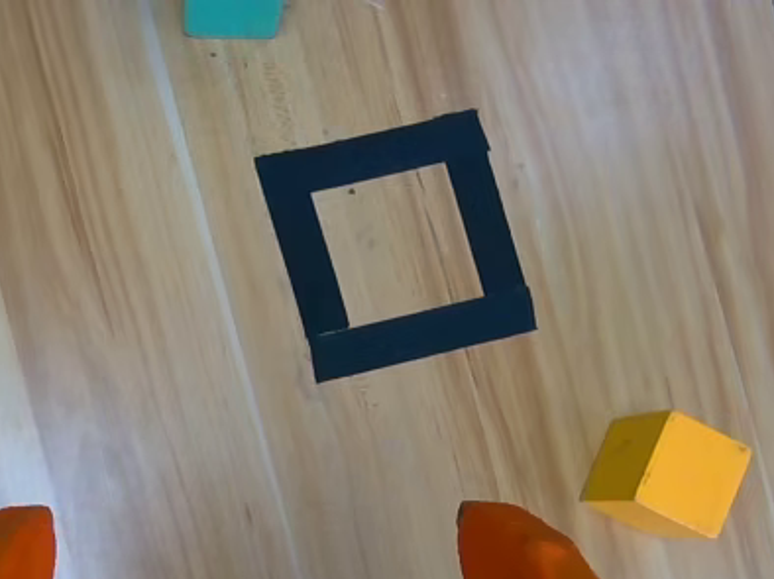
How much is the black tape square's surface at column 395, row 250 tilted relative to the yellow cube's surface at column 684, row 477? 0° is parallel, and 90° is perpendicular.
1 degree
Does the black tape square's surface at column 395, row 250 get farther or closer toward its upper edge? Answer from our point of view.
Farther
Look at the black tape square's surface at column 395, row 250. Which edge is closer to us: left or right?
The left edge
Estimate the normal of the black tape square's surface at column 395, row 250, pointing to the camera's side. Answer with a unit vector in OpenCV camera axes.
(0.27, -0.28, -0.92)
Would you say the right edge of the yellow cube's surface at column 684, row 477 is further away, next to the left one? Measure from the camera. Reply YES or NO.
YES
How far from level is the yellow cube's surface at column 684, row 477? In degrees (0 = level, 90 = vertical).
1 degree
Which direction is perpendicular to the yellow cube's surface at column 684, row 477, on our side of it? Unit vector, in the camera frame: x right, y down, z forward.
(0.26, -0.27, -0.93)
